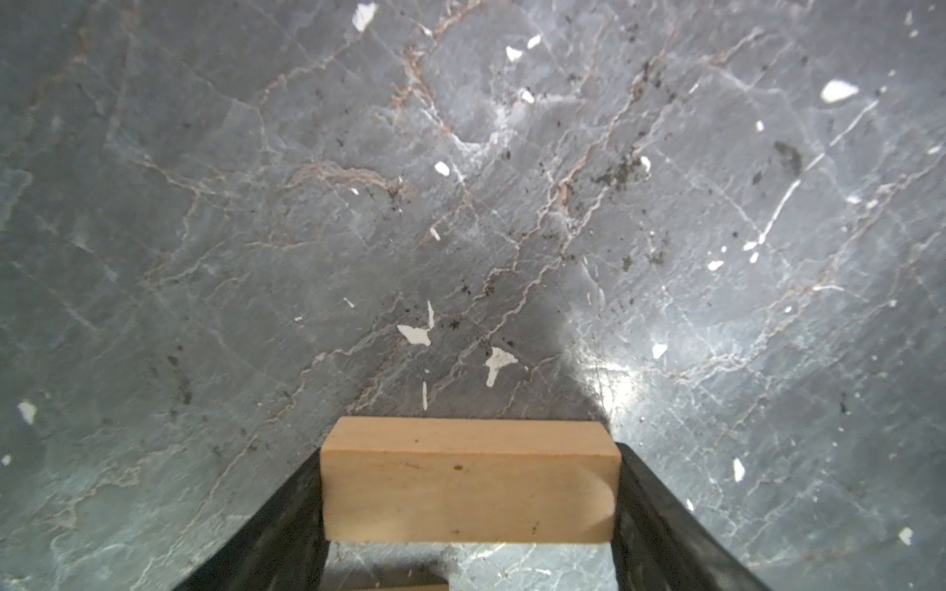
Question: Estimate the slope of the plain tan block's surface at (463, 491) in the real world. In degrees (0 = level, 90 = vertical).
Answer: 1°

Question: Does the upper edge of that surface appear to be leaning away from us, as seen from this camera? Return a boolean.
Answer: false

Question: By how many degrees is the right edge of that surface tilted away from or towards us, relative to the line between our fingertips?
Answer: 0°

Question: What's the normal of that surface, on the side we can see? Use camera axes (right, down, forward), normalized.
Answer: x=0.01, y=0.19, z=-0.98

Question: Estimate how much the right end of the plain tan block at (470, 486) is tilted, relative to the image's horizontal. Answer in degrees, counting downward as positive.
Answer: 2

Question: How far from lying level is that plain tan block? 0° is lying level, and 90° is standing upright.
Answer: 1°

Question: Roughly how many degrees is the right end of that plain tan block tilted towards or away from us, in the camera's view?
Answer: away from us by 2°

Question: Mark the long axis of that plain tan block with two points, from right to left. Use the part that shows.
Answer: (626, 490) and (315, 481)

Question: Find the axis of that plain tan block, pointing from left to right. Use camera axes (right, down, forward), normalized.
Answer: x=1.00, y=0.04, z=0.02

